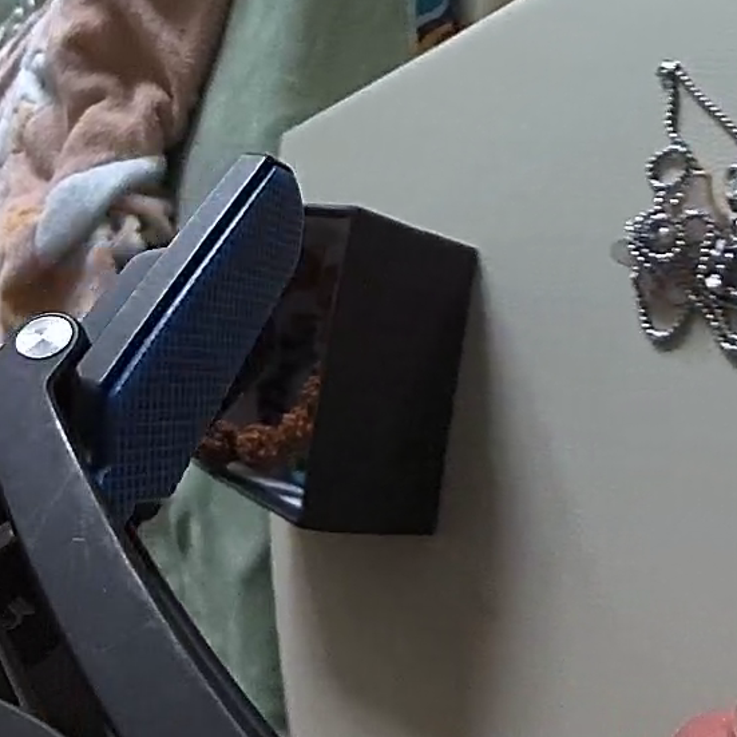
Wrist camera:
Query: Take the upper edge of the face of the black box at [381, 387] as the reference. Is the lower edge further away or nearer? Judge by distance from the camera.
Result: further away
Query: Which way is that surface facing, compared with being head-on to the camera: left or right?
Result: right
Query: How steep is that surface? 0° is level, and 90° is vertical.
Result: 87 degrees
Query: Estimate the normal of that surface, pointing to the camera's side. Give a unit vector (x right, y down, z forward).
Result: [0.61, 0.13, -0.78]
